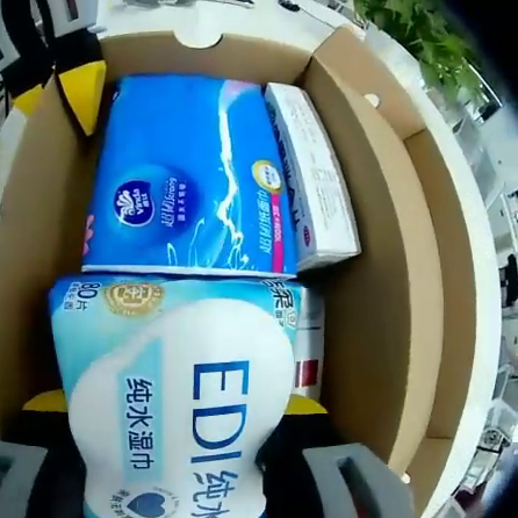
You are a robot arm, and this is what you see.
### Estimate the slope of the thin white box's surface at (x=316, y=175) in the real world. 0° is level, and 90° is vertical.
6 deg.

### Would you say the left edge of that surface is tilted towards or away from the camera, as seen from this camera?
Towards.

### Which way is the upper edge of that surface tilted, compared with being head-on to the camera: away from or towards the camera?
Away.

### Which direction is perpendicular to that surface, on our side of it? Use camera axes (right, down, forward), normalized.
x=0.27, y=-0.24, z=-0.93

